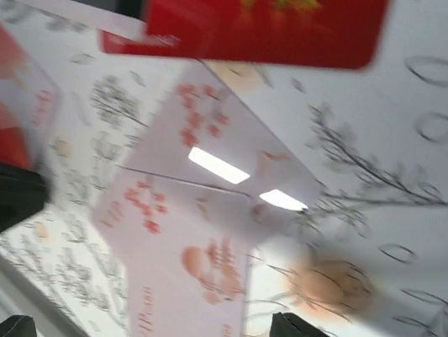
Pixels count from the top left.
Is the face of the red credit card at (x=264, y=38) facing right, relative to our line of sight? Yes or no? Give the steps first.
Normal (right, down, forward): x=-0.47, y=0.24, z=-0.85
Result: no
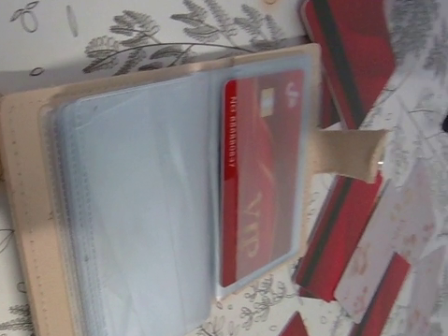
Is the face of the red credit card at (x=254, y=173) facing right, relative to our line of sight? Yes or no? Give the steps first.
Normal (right, down, forward): x=0.81, y=0.13, z=-0.57
Result: yes
